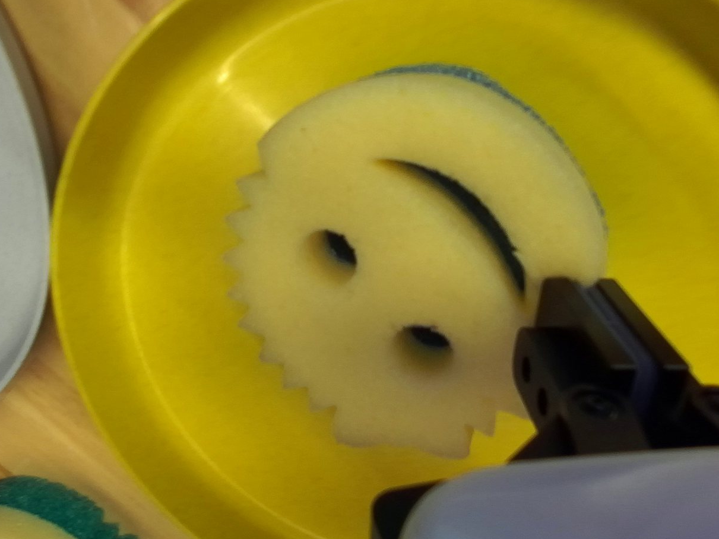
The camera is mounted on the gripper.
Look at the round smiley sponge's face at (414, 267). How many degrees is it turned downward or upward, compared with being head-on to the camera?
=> downward by 25°
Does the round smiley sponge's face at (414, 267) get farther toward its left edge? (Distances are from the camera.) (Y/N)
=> Y
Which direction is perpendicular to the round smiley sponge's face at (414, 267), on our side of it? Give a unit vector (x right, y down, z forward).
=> x=-0.31, y=0.42, z=-0.86
